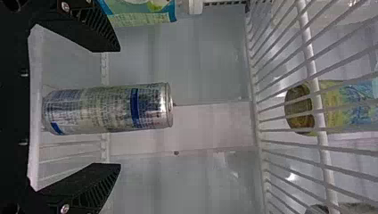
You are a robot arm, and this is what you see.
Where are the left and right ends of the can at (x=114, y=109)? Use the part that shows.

(x=41, y=115) and (x=172, y=105)

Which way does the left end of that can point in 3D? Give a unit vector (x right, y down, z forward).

[-1.00, 0.07, -0.01]

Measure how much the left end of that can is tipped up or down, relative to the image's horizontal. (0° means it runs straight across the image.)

Down by 4°

